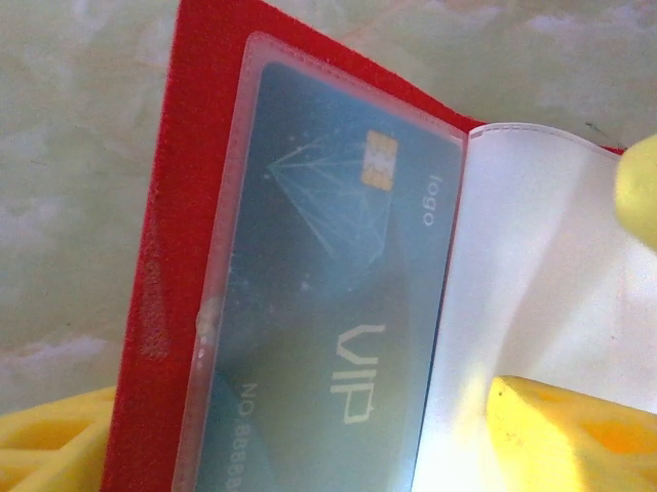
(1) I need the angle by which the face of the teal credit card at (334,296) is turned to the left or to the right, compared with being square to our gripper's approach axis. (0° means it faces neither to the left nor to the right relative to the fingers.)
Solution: right by 38 degrees
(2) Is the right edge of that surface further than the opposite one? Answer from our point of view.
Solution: yep
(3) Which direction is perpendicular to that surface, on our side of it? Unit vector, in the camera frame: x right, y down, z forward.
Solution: [0.56, 0.05, -0.83]
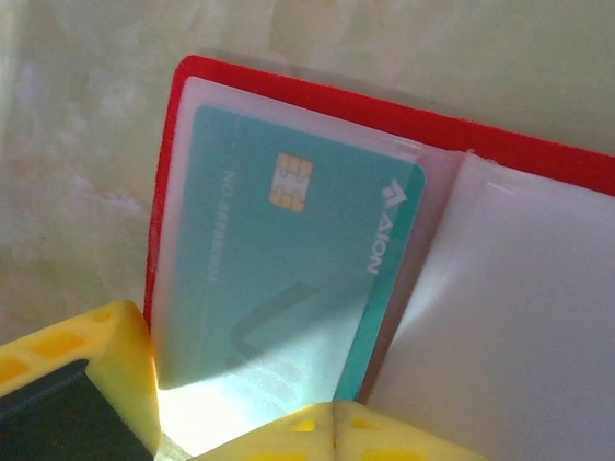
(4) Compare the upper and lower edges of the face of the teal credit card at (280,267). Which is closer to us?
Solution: upper
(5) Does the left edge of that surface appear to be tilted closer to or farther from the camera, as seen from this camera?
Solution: farther
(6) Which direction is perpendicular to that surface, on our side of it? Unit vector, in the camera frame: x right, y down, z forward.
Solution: [-0.48, 0.08, -0.87]
